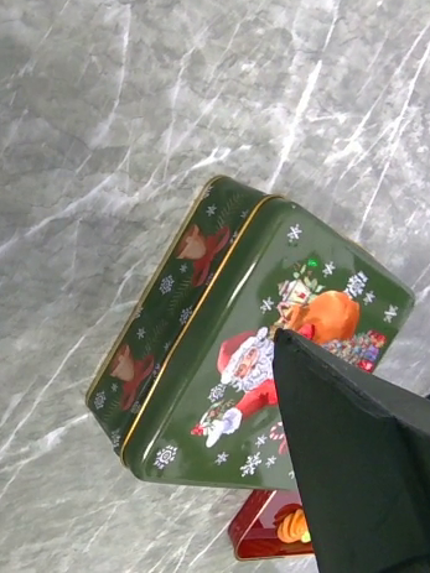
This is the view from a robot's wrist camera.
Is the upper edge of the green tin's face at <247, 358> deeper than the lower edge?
no
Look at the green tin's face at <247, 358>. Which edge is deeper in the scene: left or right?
the right edge
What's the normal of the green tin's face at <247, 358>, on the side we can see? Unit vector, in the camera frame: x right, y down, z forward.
x=0.59, y=0.39, z=-0.71
